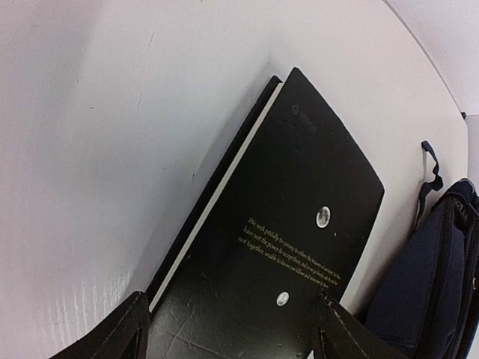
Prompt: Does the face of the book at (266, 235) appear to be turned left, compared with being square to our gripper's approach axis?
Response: No

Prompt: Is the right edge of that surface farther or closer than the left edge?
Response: Farther

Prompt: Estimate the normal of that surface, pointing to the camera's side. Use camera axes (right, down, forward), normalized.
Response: x=0.52, y=0.05, z=-0.85

